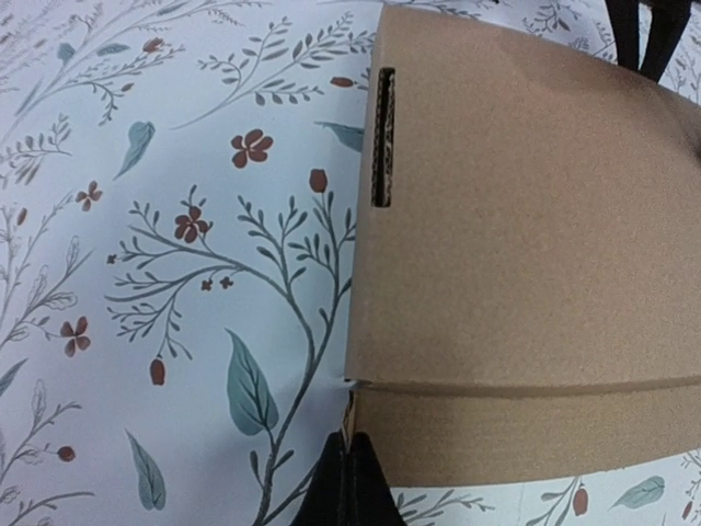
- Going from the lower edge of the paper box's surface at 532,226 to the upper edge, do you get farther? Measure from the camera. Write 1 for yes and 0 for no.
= 1
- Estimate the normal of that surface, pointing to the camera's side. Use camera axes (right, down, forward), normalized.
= [0.06, -0.30, -0.95]
